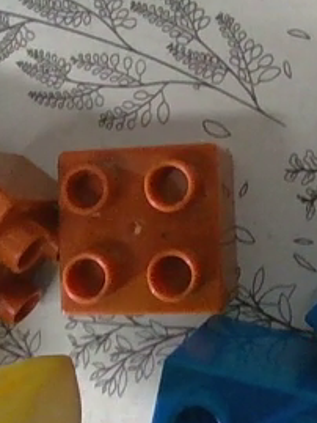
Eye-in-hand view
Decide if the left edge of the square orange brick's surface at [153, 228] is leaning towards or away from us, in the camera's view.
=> away
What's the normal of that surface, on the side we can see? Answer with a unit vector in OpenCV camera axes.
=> x=-0.23, y=-0.02, z=-0.97
